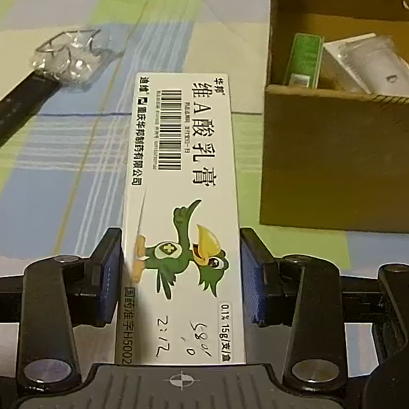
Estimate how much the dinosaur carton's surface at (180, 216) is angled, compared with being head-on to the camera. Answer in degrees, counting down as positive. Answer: -25
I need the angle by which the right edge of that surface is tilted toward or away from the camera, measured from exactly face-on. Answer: 0 degrees.
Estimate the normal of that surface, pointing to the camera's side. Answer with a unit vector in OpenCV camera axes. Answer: (0.04, -0.45, -0.89)
